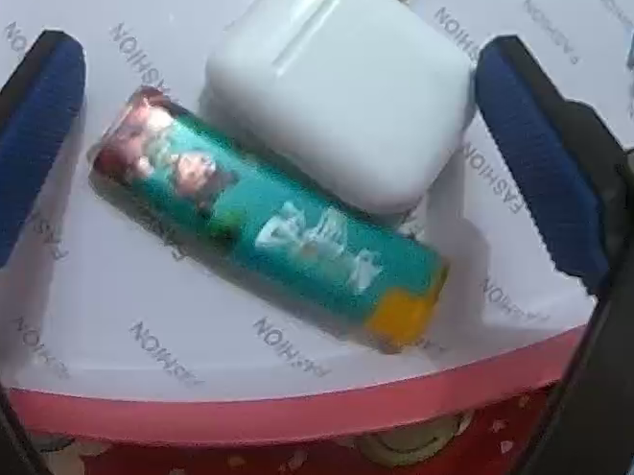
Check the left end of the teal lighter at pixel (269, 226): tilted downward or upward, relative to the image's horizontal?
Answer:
upward
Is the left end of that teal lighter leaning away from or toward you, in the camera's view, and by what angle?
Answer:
toward me by 8°
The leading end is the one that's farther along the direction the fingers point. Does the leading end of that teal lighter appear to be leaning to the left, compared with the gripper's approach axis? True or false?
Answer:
true
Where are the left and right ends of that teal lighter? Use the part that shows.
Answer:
(112, 122) and (436, 312)
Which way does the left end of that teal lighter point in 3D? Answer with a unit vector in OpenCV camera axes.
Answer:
x=-0.84, y=-0.51, z=-0.19
